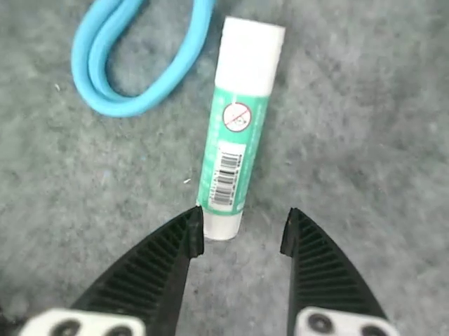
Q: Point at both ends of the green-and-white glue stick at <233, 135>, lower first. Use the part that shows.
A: <215, 239> and <253, 21>
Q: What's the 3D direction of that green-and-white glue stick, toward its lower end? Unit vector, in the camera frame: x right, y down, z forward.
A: x=-0.15, y=0.89, z=0.43
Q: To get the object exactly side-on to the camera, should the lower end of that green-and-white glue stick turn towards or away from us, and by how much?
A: Turn it towards us by 22°
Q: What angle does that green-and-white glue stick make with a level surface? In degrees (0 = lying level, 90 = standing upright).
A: 3°
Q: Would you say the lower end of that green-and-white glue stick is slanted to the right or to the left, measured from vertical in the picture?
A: Left
